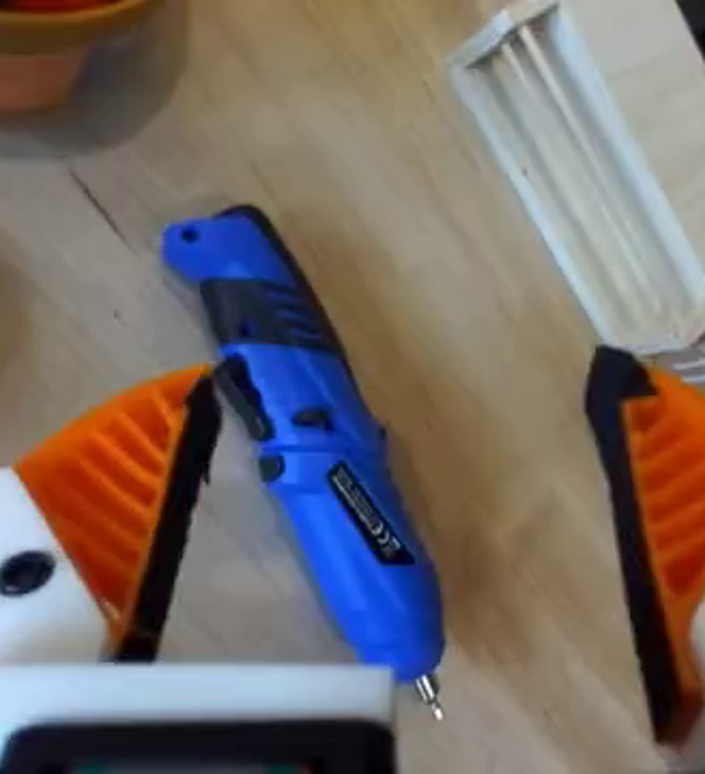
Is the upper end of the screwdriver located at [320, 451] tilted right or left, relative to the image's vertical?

left

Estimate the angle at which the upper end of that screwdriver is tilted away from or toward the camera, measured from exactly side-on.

toward by 5 deg

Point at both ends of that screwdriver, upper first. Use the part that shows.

[214, 206] and [431, 706]

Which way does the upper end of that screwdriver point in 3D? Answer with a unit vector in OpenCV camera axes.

(-0.40, -0.92, -0.03)

